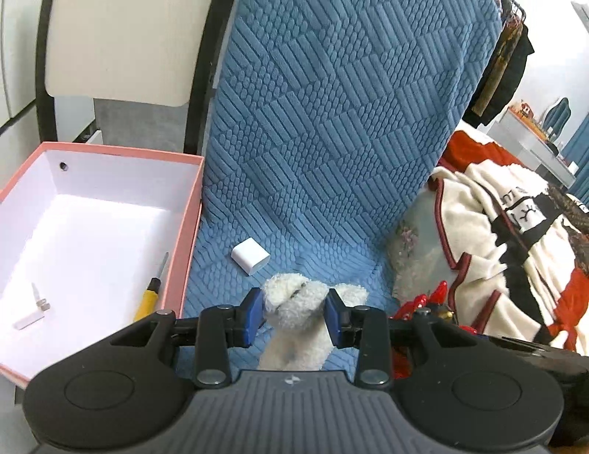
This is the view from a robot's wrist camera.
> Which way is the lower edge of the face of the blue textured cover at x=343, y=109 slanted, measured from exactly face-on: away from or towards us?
away from us
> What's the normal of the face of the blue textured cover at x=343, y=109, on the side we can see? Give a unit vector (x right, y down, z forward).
(0.07, 0.65, -0.75)
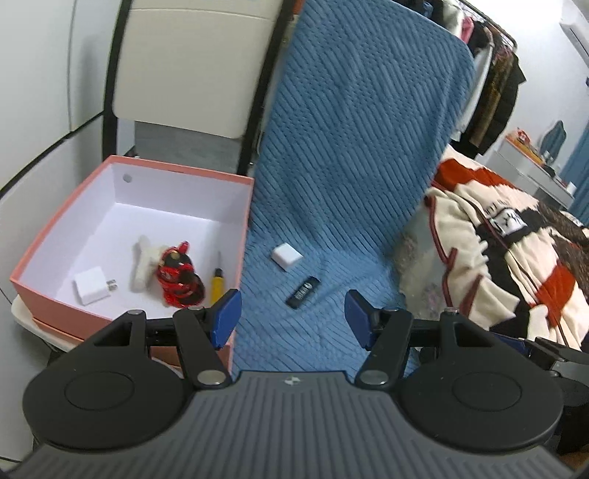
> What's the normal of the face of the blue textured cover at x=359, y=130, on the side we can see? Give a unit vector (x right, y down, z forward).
(0.04, 0.58, -0.81)
